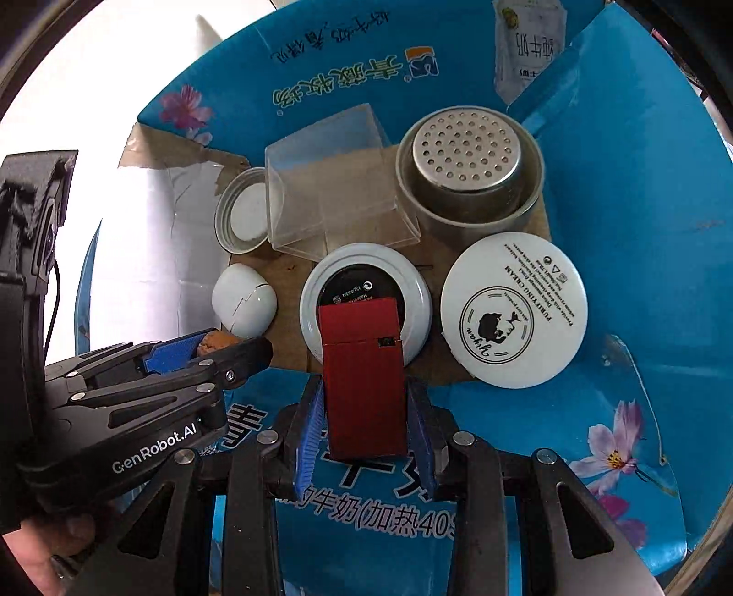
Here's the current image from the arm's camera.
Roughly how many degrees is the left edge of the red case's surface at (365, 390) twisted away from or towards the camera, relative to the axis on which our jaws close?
0°

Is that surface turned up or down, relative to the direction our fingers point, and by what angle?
16° up

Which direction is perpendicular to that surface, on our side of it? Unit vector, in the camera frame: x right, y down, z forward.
[0.01, -0.07, -1.00]

